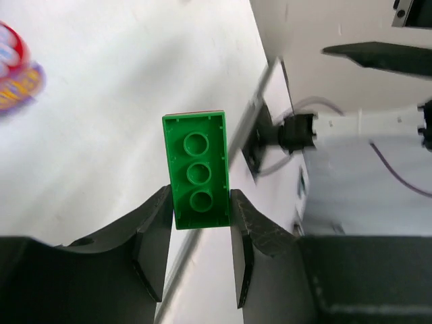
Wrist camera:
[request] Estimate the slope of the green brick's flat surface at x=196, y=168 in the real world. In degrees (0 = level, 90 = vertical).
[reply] 56 degrees.
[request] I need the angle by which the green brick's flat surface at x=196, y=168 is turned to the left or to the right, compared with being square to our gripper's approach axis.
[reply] To the right by 4 degrees.
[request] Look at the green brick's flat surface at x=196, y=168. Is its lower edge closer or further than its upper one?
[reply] Further.
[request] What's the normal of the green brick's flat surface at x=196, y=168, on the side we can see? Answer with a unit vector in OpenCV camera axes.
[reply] x=0.06, y=0.21, z=-0.97
